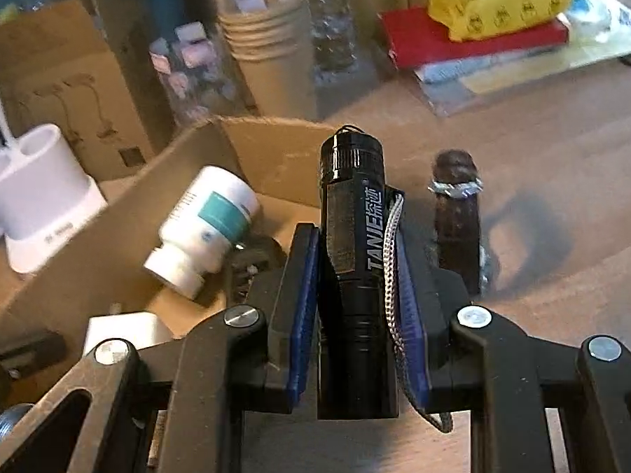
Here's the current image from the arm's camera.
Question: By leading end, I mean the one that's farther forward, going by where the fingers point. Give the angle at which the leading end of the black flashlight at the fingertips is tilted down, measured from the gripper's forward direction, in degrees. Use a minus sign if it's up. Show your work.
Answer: Ends: upper (x=345, y=125); lower (x=359, y=419)
Axis, lower to upper (right, down, forward): x=0.00, y=-0.91, z=0.42
Fingers: x=0.08, y=-0.50, z=0.86
Result: -35

